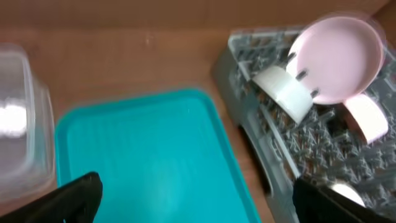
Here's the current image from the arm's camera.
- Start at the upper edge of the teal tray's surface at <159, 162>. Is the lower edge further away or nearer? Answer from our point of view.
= nearer
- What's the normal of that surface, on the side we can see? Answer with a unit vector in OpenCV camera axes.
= [0.26, -0.42, -0.87]
